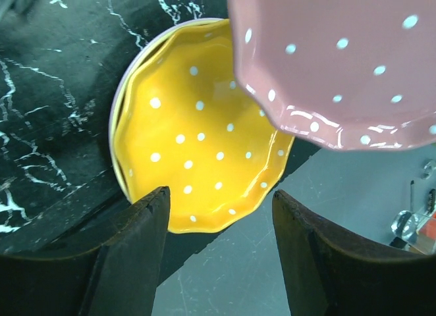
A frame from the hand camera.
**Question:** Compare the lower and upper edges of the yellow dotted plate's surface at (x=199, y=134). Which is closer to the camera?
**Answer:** the upper edge

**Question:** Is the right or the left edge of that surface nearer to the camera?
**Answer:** the left edge

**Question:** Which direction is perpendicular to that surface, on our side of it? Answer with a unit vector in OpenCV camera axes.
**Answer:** x=0.57, y=0.26, z=-0.78

